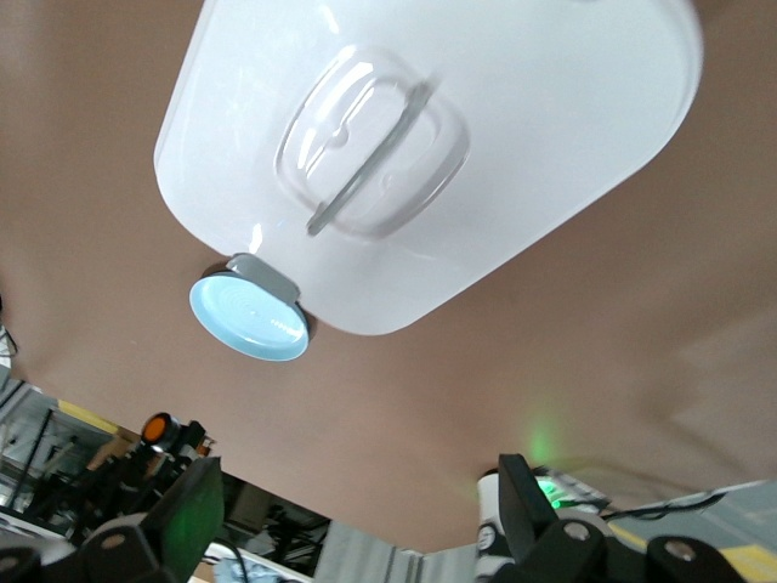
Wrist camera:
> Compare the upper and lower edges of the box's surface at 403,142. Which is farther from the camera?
the lower edge
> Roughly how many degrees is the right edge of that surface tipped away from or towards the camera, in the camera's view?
towards the camera by 14°
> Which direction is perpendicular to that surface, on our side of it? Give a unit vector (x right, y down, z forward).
(-0.24, 0.70, -0.67)
